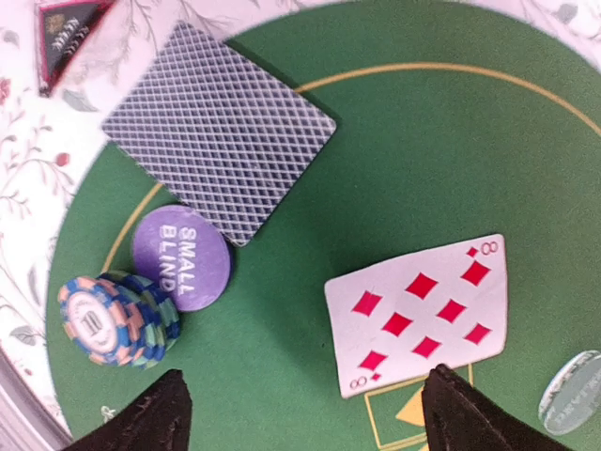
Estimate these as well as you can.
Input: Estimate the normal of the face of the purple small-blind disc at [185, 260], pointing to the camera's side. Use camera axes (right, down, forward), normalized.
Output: x=-0.06, y=0.13, z=-0.99
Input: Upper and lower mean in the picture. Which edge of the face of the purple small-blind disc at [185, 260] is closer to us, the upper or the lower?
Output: upper
